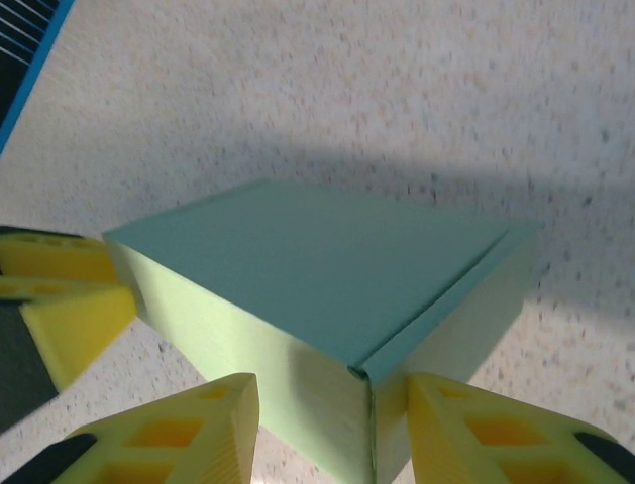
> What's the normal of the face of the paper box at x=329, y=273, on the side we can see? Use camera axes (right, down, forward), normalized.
(-0.10, -0.91, -0.40)
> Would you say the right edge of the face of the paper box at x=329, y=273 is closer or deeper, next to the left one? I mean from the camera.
Closer
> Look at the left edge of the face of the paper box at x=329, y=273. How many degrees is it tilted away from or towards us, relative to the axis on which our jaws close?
4° away
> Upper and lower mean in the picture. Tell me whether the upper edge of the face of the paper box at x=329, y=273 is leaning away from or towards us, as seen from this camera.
Away
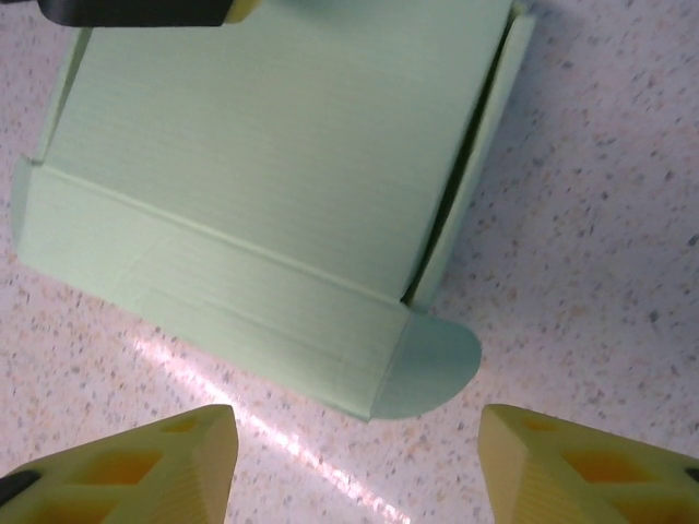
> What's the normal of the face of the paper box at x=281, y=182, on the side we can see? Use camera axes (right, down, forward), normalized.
(-0.17, -0.03, -0.99)
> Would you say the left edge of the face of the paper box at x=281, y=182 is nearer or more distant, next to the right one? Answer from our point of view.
More distant
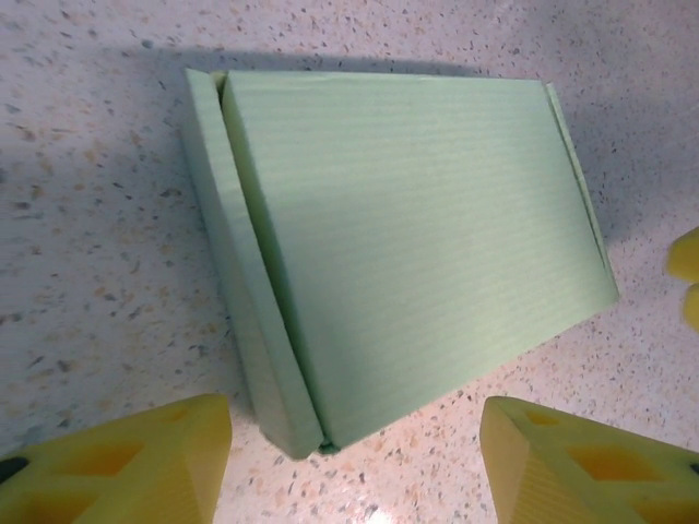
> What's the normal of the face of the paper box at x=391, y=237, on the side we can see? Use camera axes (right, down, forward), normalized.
(0.48, -0.20, -0.85)
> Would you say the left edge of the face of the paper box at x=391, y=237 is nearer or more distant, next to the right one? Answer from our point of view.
Nearer
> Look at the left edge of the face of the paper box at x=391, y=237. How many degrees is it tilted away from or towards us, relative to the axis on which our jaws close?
30° towards
